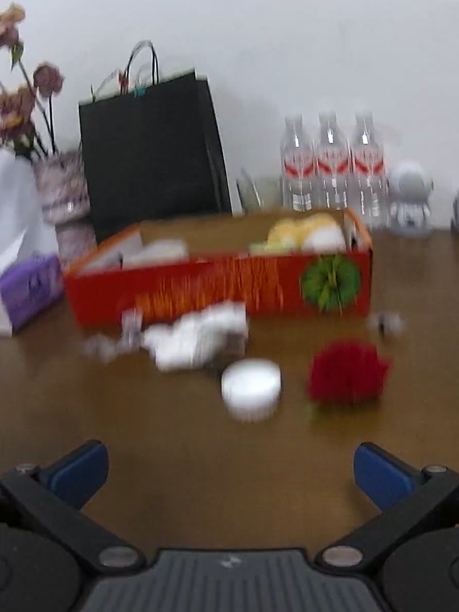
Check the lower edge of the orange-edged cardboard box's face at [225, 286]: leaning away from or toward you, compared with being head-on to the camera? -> away
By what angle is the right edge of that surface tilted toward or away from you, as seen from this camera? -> 12° toward
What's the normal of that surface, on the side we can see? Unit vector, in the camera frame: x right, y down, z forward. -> (-0.18, 0.45, -0.87)
